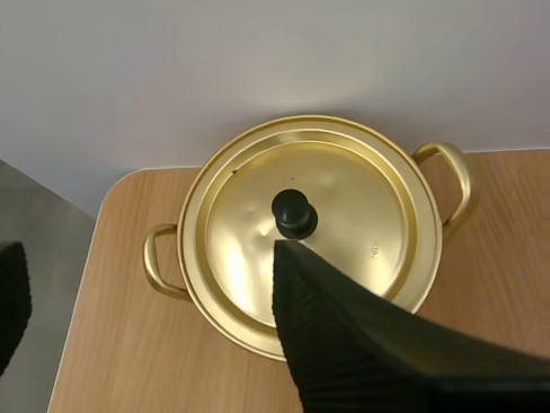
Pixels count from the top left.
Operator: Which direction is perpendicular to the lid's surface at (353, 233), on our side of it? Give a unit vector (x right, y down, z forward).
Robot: (-0.23, -0.39, -0.89)
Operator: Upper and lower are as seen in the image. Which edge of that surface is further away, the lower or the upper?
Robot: The upper edge
